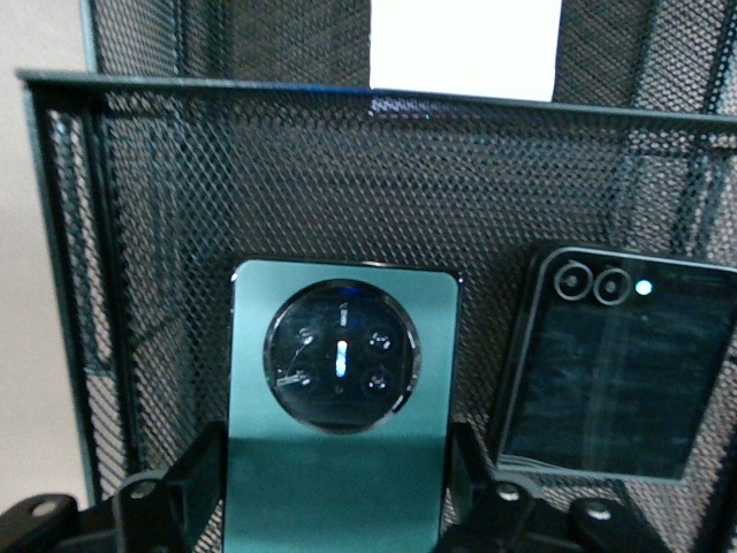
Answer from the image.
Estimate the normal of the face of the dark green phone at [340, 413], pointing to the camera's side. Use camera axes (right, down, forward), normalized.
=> x=0.00, y=0.07, z=-1.00
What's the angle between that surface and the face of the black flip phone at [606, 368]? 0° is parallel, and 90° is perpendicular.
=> 14 degrees.
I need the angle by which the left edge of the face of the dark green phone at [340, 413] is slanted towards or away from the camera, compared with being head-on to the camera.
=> Away by 4 degrees.
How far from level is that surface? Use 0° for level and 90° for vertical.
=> 11 degrees.
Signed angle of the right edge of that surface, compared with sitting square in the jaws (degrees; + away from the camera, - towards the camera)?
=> 0
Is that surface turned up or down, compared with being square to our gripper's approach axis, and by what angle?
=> Up by 3 degrees.
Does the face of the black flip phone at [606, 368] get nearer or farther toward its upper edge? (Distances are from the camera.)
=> Nearer.
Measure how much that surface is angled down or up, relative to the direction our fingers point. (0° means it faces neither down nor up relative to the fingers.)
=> Down by 12 degrees.
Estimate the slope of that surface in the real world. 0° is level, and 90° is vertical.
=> 4 degrees.
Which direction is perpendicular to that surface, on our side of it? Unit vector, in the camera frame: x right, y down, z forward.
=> x=0.00, y=0.31, z=-0.95
